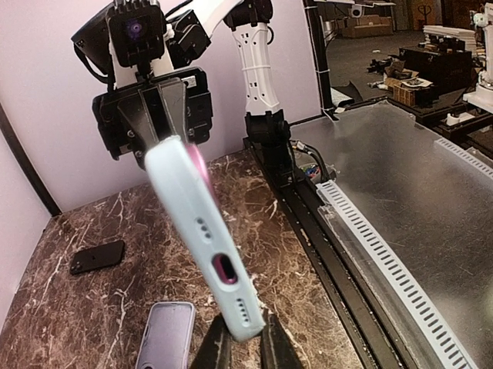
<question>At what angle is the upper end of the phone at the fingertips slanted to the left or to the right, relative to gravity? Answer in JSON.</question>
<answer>{"direction": "right", "degrees": 1}</answer>
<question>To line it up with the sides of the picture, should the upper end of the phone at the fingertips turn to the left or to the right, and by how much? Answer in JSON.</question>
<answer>{"turn": "right", "degrees": 24}</answer>
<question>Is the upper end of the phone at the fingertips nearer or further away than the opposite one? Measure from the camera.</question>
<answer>Nearer</answer>
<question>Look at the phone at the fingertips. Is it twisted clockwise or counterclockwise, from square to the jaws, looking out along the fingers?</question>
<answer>CCW</answer>
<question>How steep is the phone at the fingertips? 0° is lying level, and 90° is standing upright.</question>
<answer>69 degrees</answer>
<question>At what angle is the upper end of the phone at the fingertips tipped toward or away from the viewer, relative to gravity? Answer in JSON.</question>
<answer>{"direction": "away", "degrees": 21}</answer>
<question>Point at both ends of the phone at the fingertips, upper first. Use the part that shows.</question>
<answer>165,138 and 254,336</answer>
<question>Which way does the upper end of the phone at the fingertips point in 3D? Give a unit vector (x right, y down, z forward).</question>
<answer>x=-0.34, y=-0.91, z=-0.22</answer>
